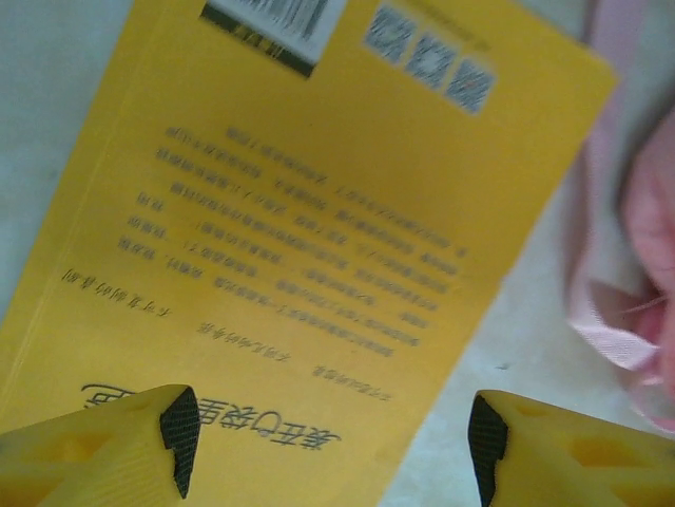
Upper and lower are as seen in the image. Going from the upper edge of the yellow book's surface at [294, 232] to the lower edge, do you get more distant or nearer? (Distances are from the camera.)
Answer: more distant
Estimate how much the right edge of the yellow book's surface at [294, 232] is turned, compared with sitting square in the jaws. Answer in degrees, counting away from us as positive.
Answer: 13
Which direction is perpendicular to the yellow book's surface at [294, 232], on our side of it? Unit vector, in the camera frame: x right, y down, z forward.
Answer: [0.23, 0.21, -0.95]
